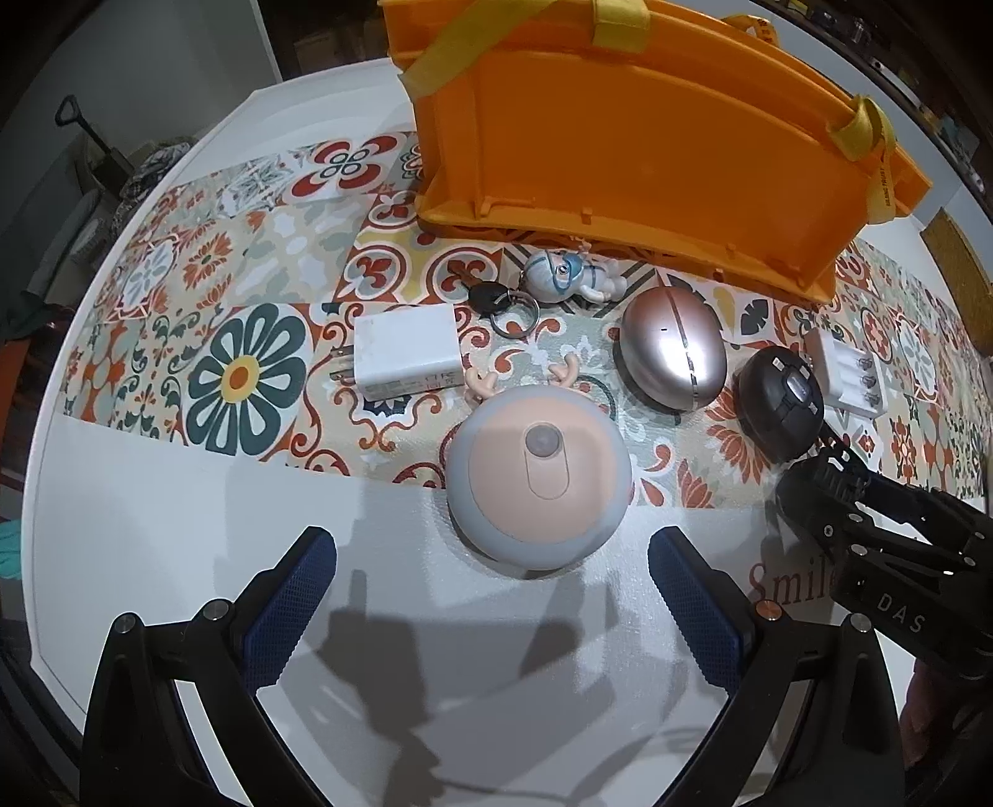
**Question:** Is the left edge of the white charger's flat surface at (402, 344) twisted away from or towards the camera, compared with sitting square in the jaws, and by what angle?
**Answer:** towards by 1 degree

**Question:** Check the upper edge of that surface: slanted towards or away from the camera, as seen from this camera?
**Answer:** away

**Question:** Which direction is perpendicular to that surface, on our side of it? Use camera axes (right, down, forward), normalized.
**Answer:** [0.04, -0.36, -0.93]

